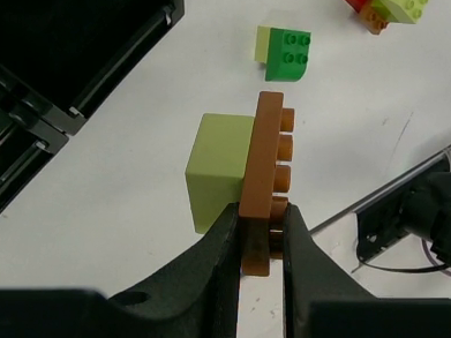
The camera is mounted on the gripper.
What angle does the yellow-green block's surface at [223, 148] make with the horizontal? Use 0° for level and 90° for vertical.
73 degrees

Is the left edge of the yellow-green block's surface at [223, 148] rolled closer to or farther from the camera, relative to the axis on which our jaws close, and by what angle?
1 degree farther from the camera

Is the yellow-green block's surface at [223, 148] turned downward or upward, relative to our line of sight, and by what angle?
47 degrees upward

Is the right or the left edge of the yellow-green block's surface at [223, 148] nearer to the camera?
The right edge

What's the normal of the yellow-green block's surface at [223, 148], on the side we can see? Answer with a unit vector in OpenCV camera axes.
x=-0.10, y=-0.70, z=-0.71

